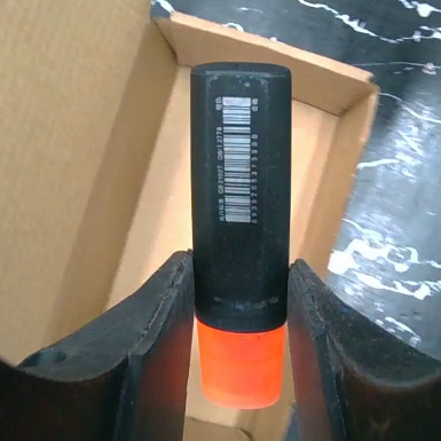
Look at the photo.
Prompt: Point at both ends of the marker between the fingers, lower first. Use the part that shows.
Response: [244, 408] and [242, 63]

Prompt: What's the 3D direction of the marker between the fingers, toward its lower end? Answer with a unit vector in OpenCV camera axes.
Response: [0.02, 0.95, 0.30]

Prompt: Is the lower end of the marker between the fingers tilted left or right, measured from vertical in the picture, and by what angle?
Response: 0 degrees

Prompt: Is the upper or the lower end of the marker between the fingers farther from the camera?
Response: The lower end

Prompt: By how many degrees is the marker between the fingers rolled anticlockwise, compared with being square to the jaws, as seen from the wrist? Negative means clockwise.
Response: 0

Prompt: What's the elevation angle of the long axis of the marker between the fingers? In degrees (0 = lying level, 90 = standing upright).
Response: 18 degrees

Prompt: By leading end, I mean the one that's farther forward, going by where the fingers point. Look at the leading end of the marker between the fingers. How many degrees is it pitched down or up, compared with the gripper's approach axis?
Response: 55 degrees up

